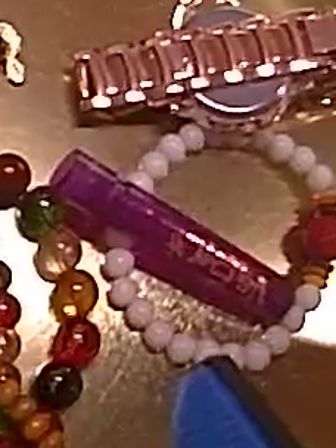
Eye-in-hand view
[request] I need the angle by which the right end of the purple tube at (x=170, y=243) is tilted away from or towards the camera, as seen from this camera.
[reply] Away by 18 deg.
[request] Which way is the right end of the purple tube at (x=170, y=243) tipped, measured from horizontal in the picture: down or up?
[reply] Down.
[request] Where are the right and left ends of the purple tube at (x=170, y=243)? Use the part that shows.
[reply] (x=286, y=313) and (x=52, y=174)
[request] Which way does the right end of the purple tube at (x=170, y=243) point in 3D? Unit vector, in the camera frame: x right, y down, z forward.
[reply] x=0.83, y=0.48, z=0.29
